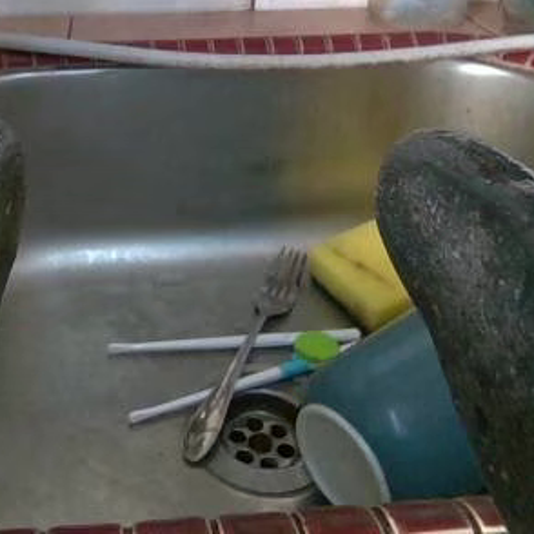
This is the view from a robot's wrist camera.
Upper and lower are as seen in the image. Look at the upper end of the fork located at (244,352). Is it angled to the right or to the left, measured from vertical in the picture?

right

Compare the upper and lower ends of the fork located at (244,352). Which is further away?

upper

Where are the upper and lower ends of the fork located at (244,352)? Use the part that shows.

(298,250) and (186,461)

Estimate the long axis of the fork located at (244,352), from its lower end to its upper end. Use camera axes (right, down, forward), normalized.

x=0.33, y=-0.56, z=0.76

